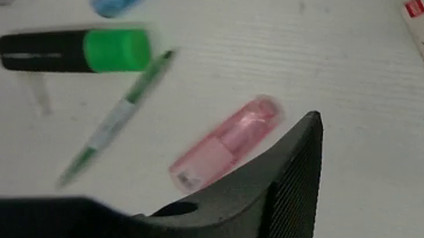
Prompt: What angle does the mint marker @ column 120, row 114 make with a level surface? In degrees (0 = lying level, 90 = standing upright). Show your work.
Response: Ends: upper column 173, row 50; lower column 59, row 187
Axis, lower to upper (right, down, forward): x=0.53, y=-0.60, z=-0.60
Up: x=-0.49, y=0.36, z=-0.79
Result: 0°

